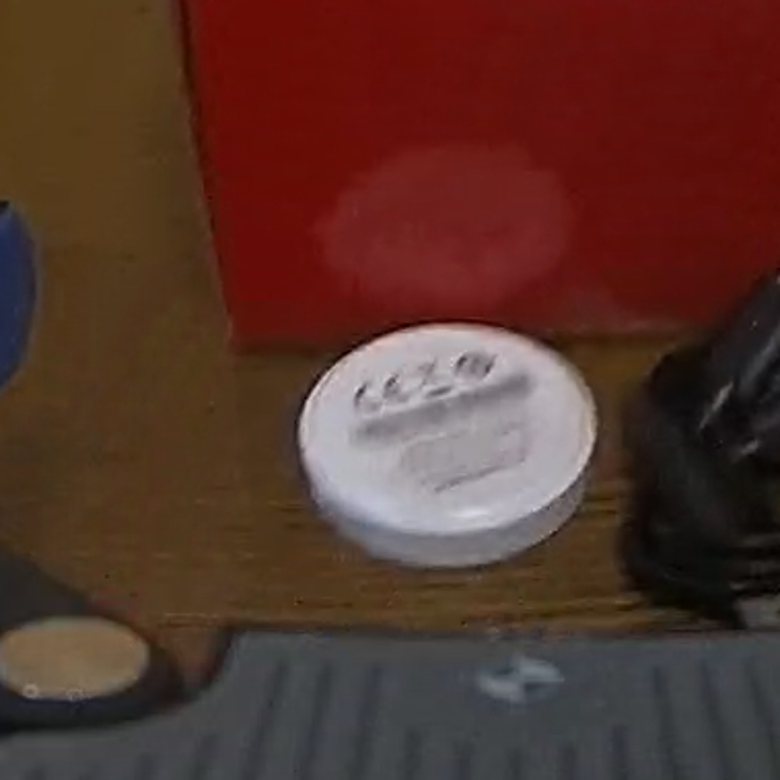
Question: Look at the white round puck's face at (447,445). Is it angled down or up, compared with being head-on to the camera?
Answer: Up.

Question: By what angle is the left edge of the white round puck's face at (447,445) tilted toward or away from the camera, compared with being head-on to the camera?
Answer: 2 degrees away.

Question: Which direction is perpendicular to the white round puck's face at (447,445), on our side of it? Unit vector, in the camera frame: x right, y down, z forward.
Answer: x=-0.05, y=-0.68, z=-0.73

